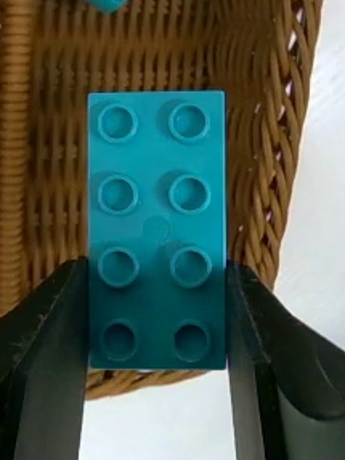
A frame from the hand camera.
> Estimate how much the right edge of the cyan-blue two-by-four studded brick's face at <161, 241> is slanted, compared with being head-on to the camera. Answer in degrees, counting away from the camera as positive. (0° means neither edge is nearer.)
-2
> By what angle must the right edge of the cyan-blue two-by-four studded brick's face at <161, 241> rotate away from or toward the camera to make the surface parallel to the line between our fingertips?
0°.
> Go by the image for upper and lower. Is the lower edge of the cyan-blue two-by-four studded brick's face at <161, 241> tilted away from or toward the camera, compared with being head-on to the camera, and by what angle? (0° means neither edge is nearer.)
Away by 3°.
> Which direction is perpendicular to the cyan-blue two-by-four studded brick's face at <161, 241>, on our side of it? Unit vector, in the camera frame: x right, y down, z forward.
[-0.02, 0.03, -1.00]
